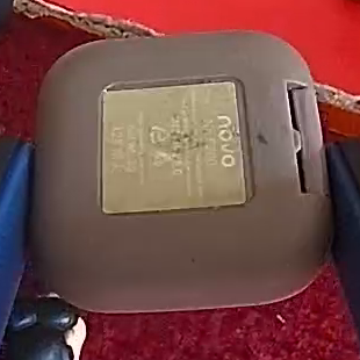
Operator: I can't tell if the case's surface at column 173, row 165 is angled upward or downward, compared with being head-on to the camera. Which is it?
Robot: up
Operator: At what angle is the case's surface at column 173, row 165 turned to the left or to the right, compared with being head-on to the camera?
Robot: left by 6 degrees
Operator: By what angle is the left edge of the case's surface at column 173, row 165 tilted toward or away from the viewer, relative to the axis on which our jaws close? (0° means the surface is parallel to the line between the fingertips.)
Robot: away by 6 degrees
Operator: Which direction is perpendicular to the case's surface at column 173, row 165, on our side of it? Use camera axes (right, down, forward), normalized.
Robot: (-0.09, -0.38, -0.92)
